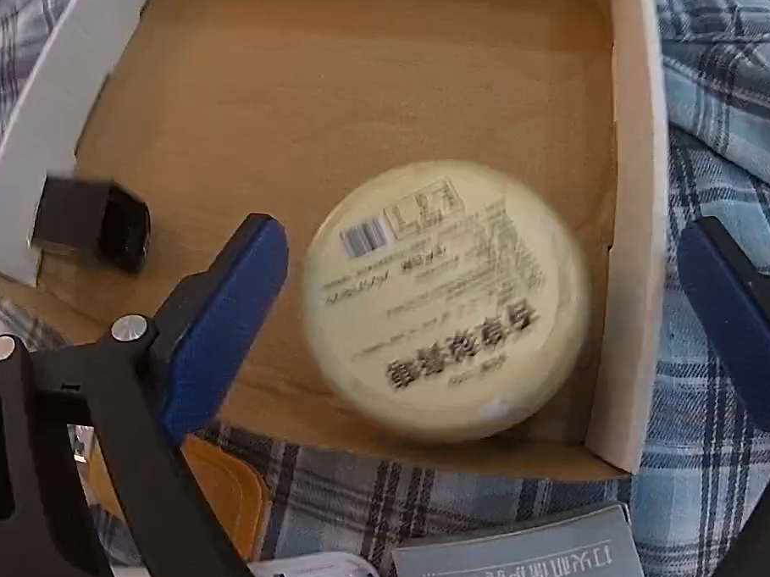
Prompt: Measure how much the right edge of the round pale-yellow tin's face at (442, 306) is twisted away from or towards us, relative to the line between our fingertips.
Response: 3 deg towards.

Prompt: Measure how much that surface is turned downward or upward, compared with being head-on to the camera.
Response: 9 deg up.

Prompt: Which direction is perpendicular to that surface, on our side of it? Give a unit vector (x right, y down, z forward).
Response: x=-0.20, y=-0.20, z=-0.96

